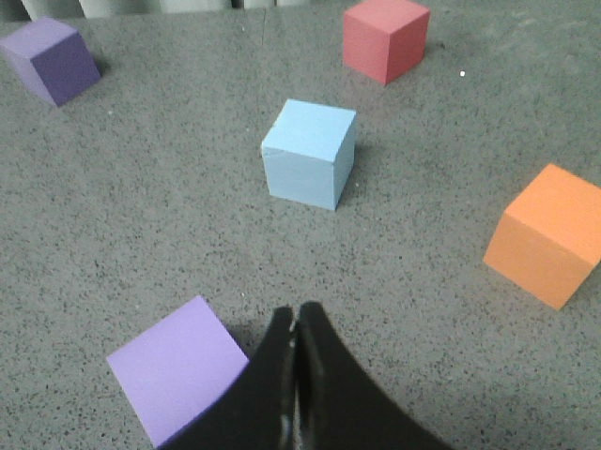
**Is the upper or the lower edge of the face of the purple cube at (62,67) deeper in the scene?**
the lower edge

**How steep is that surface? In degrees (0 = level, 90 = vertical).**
89°

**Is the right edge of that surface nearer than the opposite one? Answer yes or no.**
no

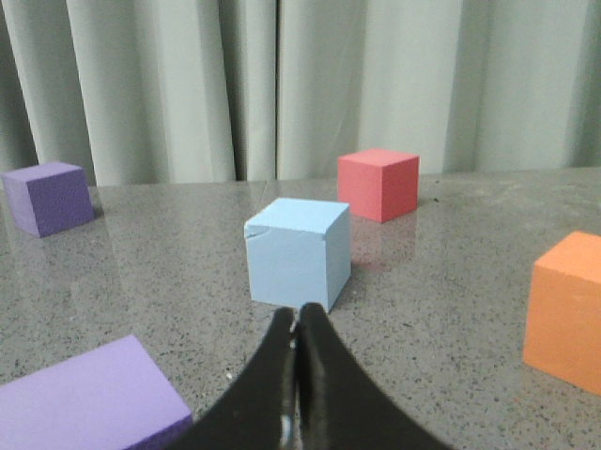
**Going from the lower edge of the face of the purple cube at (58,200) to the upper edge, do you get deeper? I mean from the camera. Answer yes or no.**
no

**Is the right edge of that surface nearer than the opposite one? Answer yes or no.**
no

